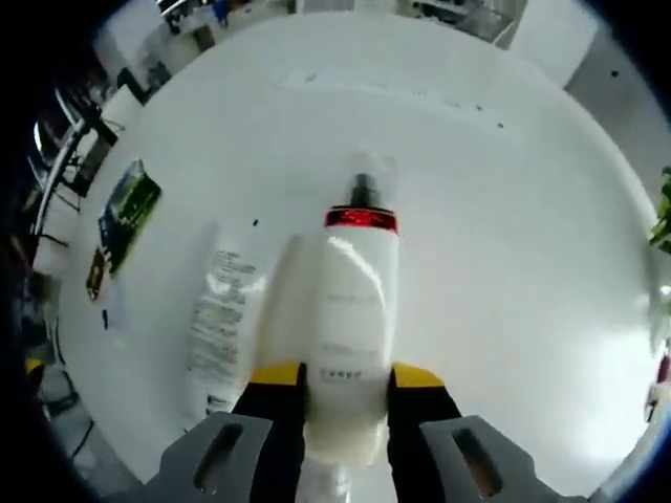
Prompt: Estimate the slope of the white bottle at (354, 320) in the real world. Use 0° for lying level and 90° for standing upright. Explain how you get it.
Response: Ends: lower (343, 465); upper (363, 173)
Axis, upper to lower (right, down, forward): (-0.08, 0.96, -0.26)
Up: (-0.08, -0.30, -0.95)
Result: 2 deg.

